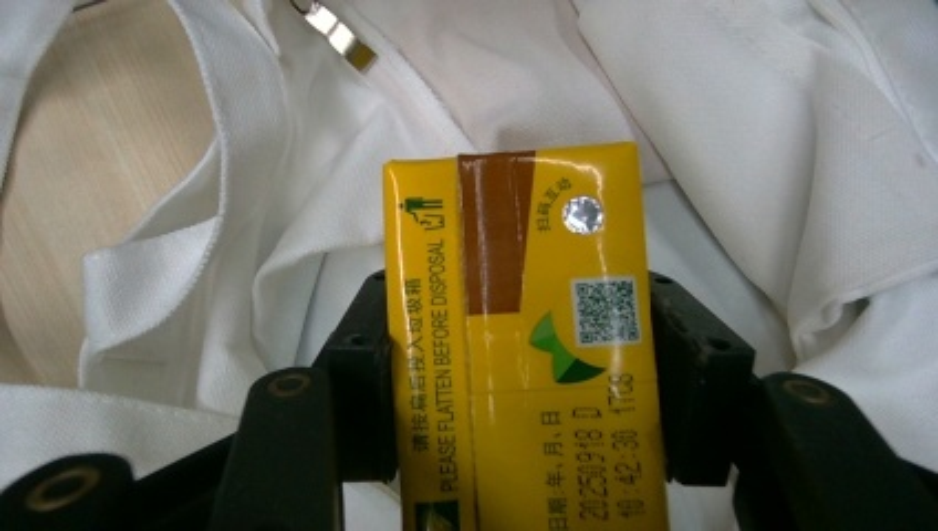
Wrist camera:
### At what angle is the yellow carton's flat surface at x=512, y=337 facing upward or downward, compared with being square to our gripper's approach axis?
19° up

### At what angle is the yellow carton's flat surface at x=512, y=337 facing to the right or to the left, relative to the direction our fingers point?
6° left

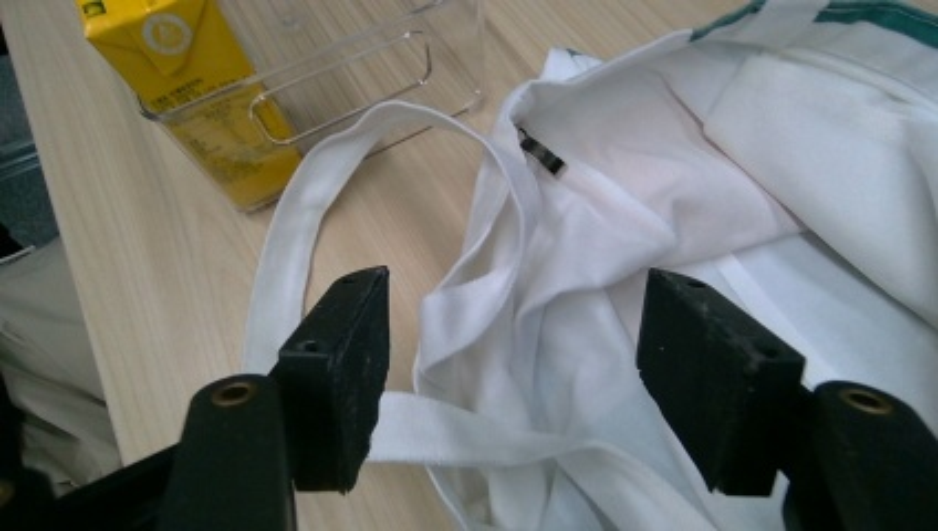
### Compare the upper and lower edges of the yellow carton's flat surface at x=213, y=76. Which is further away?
lower

